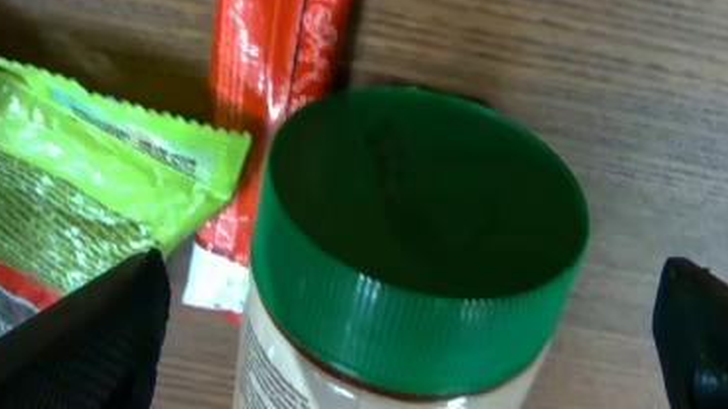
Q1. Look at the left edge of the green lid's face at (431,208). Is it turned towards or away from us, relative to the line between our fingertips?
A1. towards us

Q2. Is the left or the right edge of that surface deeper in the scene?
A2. the right edge

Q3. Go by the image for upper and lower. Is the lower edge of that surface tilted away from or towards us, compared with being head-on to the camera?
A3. towards us

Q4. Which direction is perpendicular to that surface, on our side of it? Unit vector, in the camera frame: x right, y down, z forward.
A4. (0.13, -0.72, -0.69)

